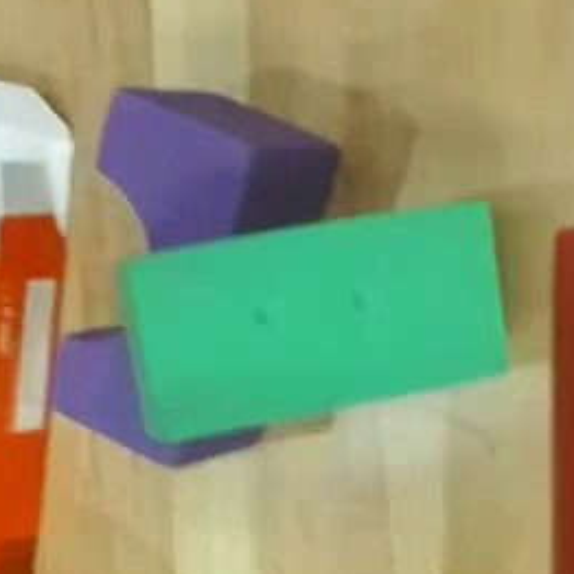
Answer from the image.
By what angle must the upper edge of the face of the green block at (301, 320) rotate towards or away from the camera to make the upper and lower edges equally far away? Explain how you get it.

Normal (right, down, forward): [0.15, -0.05, -0.99]
Result: turn it 2 degrees towards the camera

